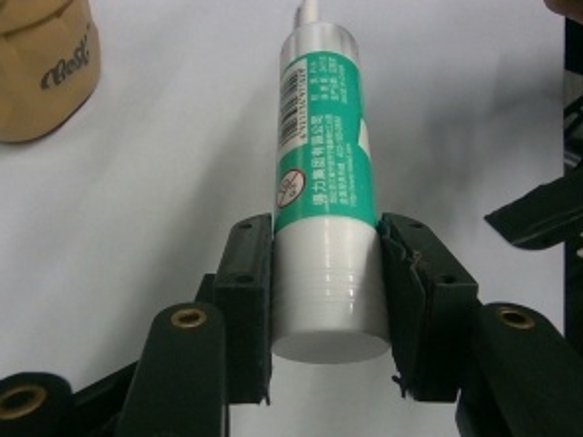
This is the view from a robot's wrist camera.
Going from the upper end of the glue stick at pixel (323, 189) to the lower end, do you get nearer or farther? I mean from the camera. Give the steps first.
Ends: lower (332, 363); upper (313, 2)
Axis, upper to lower (right, down, forward): (0.01, 0.85, -0.53)
Result: nearer
